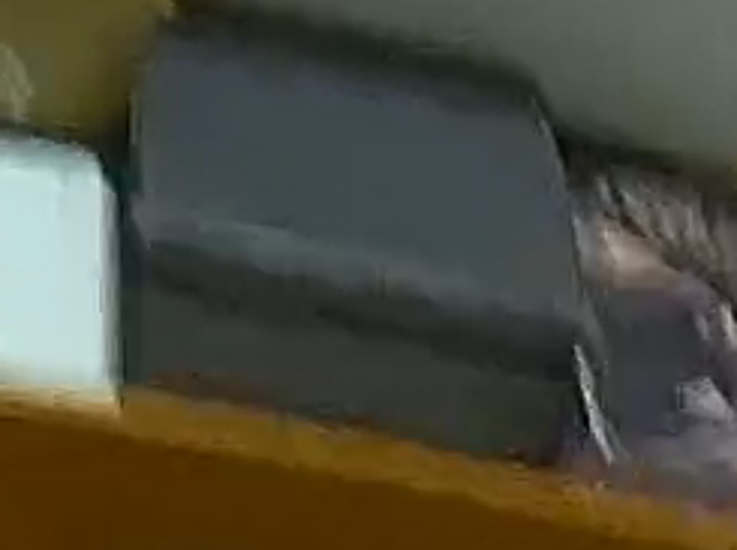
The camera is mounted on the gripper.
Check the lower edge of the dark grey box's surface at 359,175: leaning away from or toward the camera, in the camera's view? Toward
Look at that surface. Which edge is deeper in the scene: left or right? The right edge
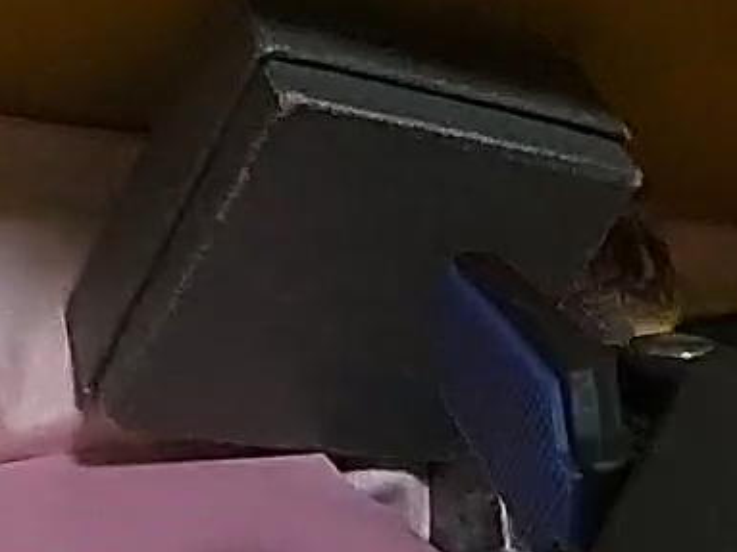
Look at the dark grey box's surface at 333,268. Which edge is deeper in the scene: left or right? The right edge
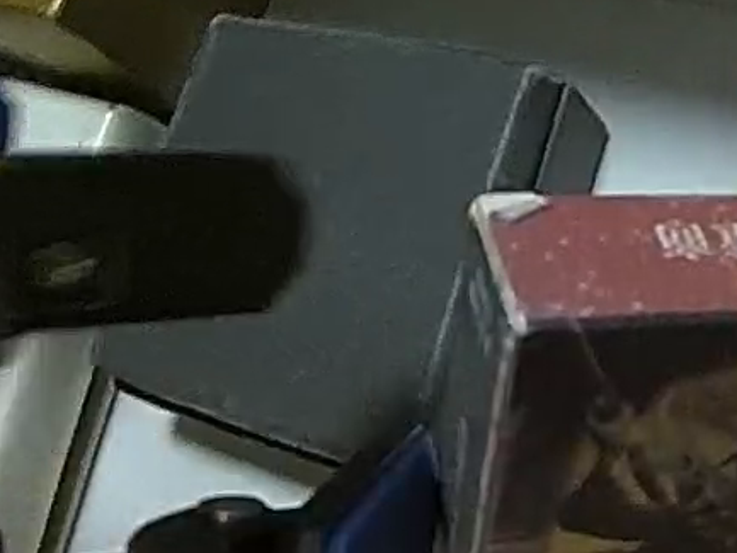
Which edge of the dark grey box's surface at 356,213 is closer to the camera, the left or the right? The right edge
